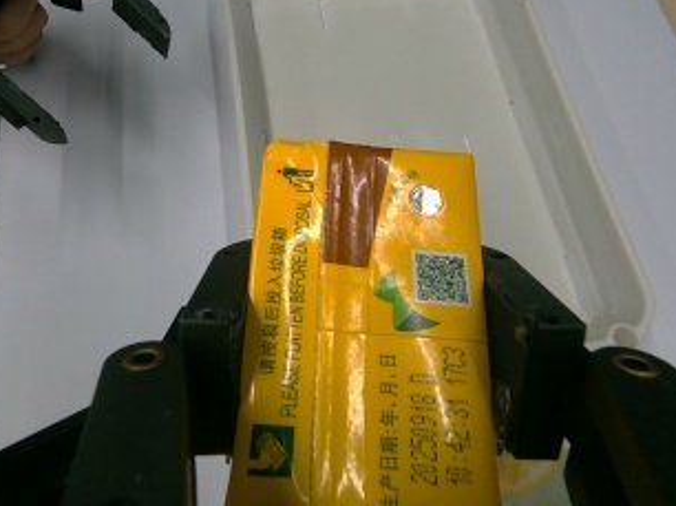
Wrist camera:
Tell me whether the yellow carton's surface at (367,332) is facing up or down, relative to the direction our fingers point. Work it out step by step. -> Normal (right, down, forward): (0.07, -0.32, -0.94)
Fingers: (-0.06, -0.33, 0.94)
Result: up
